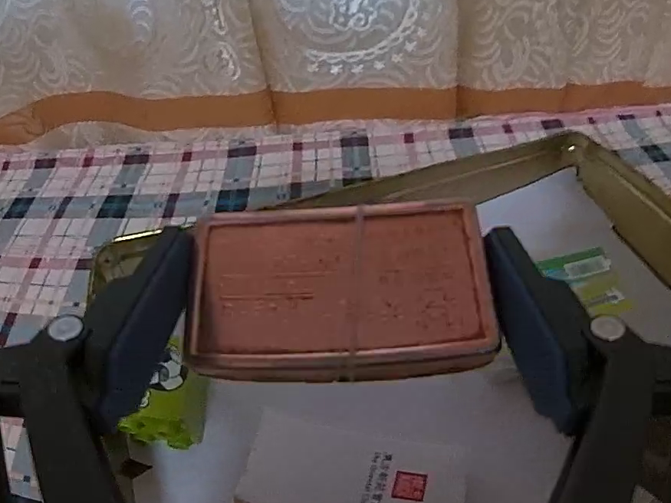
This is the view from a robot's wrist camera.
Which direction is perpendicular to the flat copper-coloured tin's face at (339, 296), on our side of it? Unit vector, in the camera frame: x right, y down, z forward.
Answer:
x=-0.09, y=-0.39, z=-0.92
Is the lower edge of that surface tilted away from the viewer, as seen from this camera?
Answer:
no
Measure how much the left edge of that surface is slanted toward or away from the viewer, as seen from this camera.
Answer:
away by 5 degrees
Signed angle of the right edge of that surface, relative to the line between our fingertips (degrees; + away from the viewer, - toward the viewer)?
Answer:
-6
